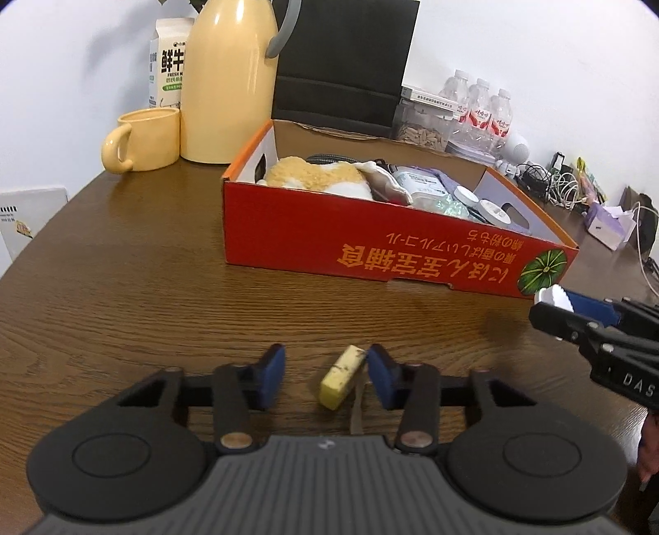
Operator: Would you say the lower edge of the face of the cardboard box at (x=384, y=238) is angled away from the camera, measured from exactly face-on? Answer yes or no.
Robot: Yes.
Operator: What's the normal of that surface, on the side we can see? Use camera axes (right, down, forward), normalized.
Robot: (0.02, 0.65, -0.76)
